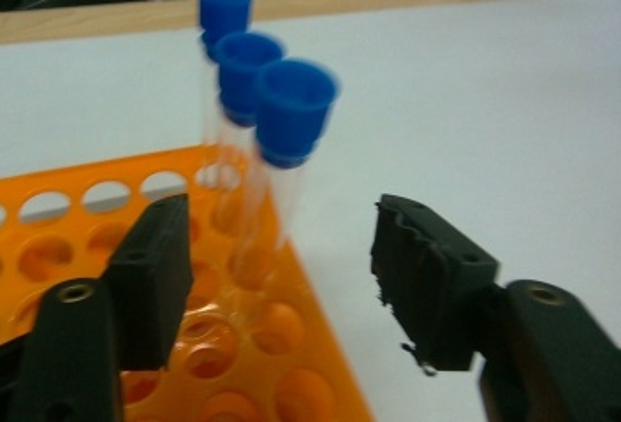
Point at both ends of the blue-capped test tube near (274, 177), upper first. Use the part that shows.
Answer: (302, 60) and (248, 288)
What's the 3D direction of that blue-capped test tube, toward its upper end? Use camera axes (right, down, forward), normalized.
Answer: x=0.23, y=-0.58, z=-0.78
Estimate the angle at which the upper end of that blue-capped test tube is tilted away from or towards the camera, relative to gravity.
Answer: towards the camera by 1°
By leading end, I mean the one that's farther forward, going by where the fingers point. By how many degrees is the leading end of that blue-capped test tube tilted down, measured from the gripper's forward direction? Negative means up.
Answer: 53
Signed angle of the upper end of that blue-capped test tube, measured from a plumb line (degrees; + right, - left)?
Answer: 2
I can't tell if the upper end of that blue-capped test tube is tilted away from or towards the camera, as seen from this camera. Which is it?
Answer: towards the camera
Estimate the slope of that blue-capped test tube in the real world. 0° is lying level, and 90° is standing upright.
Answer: 88°
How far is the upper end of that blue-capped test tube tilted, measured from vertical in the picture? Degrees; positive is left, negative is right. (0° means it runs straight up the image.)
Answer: -13
